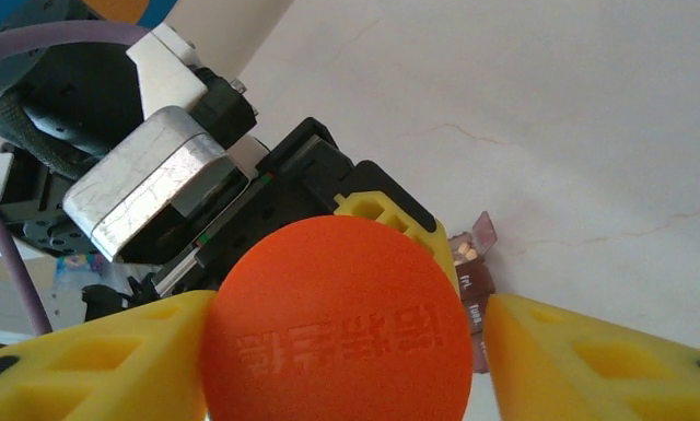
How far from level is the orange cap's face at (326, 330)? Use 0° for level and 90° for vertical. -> 33°
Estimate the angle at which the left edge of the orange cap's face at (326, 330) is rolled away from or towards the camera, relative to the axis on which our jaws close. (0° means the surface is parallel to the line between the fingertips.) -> away from the camera by 2°
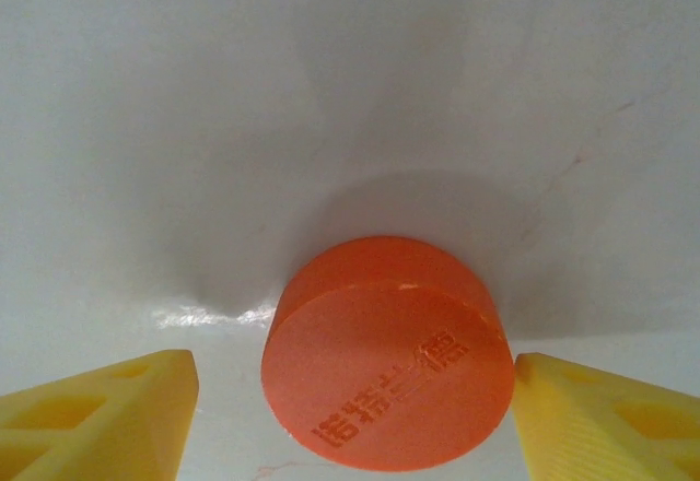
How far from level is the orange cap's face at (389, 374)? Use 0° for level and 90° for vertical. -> 2°
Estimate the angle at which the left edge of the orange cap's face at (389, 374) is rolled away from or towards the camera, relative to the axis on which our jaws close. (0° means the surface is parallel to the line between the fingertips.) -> away from the camera by 3°
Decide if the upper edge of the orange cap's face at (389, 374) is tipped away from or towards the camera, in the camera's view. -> towards the camera
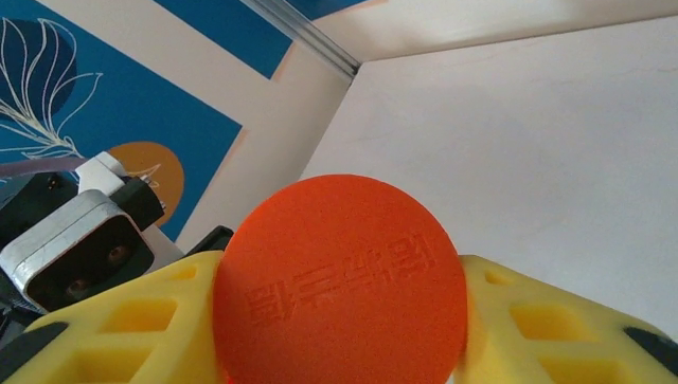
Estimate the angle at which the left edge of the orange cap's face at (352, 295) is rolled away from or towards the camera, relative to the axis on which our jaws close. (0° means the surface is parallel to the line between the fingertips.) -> 0°
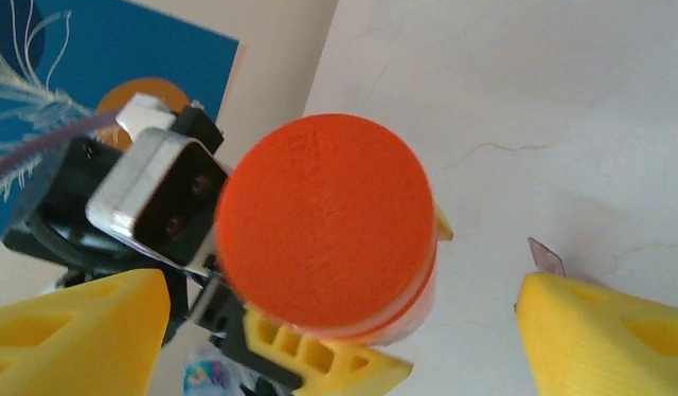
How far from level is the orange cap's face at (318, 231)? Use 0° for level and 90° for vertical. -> 44°
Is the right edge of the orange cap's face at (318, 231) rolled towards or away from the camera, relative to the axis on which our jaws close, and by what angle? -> towards the camera by 11°
